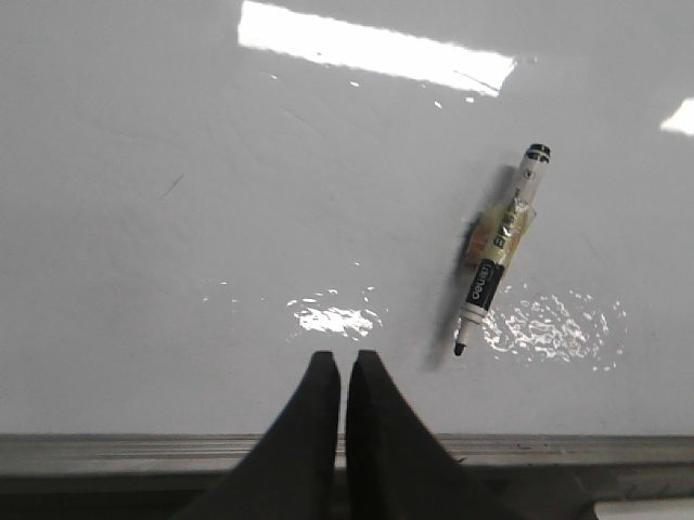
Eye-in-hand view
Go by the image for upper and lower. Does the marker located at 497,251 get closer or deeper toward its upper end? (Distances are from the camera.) Deeper
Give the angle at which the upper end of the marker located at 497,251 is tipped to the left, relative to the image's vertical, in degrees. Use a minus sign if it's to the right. -21
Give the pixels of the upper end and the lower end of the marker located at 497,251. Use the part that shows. 539,144 and 456,355
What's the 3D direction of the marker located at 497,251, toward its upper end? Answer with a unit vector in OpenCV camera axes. x=0.39, y=-0.92, z=0.08
